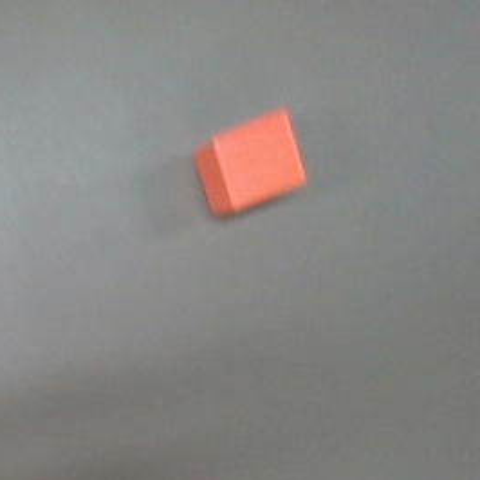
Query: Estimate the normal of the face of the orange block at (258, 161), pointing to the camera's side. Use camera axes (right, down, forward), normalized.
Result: x=0.32, y=0.00, z=-0.95
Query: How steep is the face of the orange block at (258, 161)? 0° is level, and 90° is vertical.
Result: 1 deg
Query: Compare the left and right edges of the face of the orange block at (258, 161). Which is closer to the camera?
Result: left
